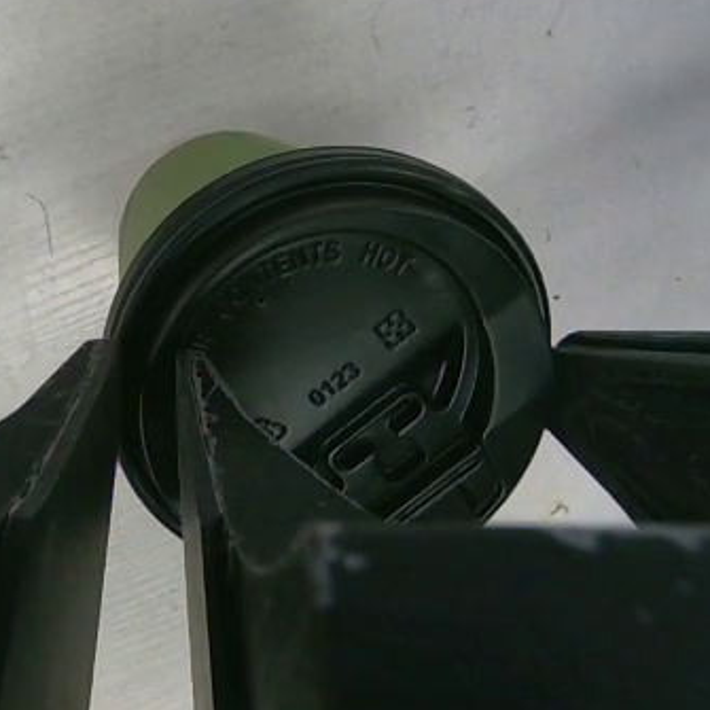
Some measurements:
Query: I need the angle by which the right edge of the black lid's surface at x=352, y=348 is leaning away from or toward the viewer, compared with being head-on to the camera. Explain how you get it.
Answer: Normal (right, down, forward): [0.34, 0.32, -0.88]
Result: 21° away
